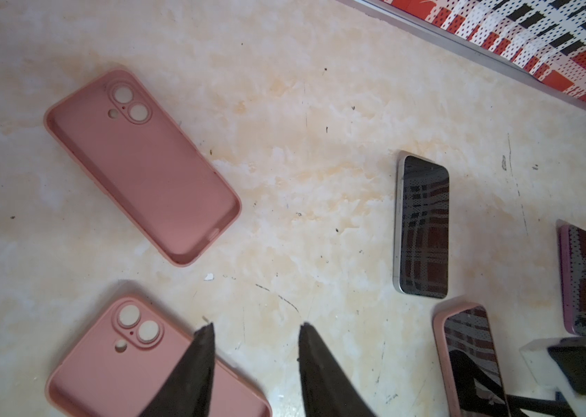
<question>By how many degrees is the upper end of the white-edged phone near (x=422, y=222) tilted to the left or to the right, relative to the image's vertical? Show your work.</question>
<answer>Ends: upper (x=424, y=149); lower (x=420, y=296)
Result: Right by 1°</answer>
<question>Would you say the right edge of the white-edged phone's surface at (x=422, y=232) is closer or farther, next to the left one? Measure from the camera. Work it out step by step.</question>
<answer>Normal (right, down, forward): [0.42, -0.12, -0.90]
Result: Farther</answer>
